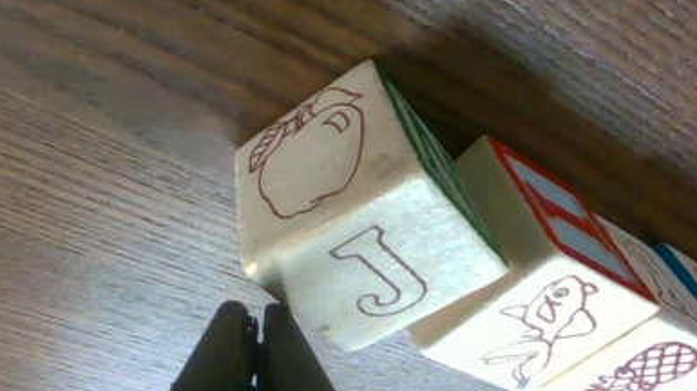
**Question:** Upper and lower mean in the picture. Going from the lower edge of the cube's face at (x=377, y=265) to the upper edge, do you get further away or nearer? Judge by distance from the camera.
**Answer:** nearer

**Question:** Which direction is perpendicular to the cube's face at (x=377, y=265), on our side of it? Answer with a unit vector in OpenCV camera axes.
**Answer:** x=0.14, y=0.61, z=-0.78

